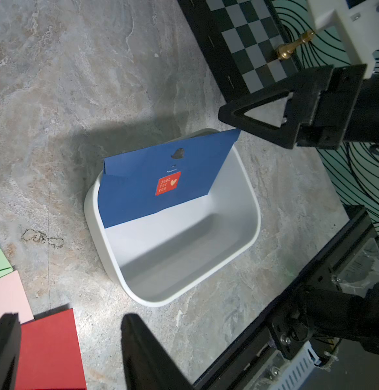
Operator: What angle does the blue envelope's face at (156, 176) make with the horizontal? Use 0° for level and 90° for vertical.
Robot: 47 degrees
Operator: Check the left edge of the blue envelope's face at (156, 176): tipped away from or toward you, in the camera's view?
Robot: Toward
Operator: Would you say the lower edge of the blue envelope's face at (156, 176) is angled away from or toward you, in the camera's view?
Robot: Away
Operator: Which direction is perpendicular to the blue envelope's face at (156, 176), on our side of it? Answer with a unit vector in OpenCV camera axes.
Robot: (0.68, 0.59, -0.44)
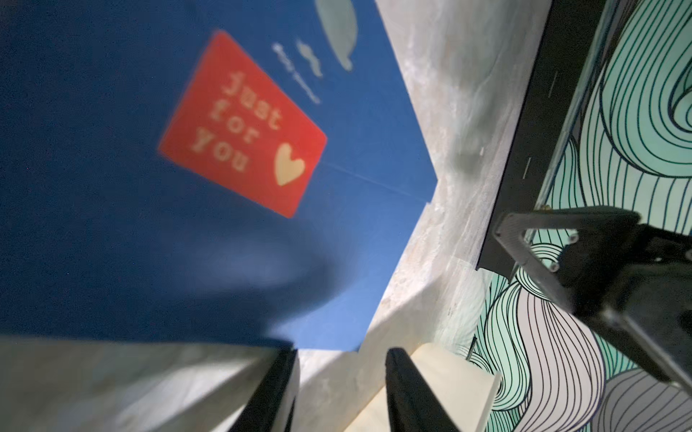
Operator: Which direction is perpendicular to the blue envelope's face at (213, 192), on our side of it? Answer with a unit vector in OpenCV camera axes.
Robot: (0.72, 0.30, -0.63)
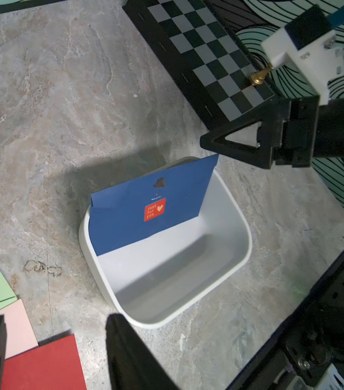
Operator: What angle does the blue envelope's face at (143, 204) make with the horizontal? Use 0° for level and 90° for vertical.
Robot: 47 degrees
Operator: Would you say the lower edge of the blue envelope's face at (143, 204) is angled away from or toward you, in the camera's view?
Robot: Away
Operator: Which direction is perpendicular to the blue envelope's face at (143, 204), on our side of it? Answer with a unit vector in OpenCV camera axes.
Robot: (0.70, 0.47, -0.54)
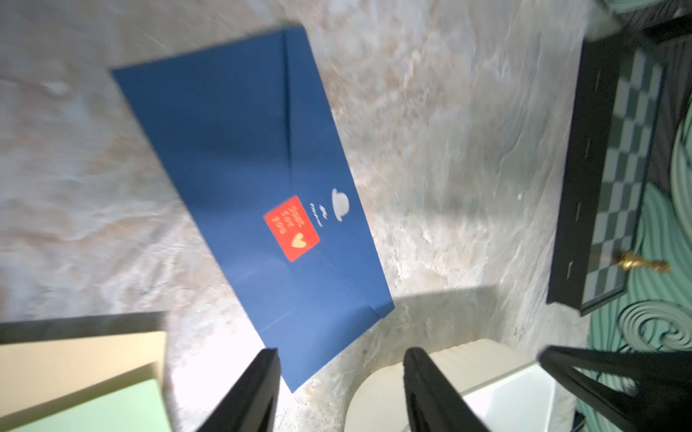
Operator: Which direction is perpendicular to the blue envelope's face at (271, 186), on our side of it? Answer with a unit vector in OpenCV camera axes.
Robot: (0.48, 0.13, -0.87)
